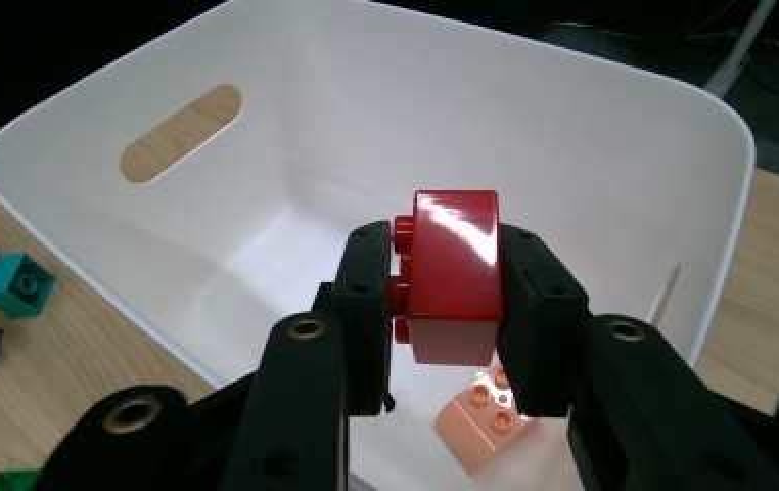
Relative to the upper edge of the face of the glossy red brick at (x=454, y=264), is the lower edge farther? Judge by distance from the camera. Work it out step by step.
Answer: Normal (right, down, forward): (-0.09, -0.48, -0.87)
Result: no
